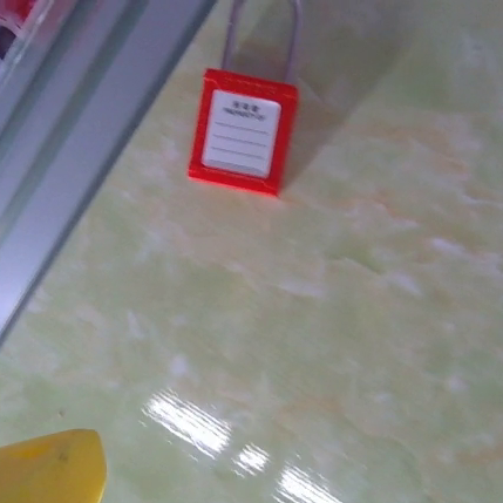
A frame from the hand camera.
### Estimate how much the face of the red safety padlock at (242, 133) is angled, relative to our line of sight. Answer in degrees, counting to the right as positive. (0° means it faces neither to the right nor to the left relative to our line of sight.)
-7

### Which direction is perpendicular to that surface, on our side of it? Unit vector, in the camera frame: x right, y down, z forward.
[-0.10, 0.08, -0.99]

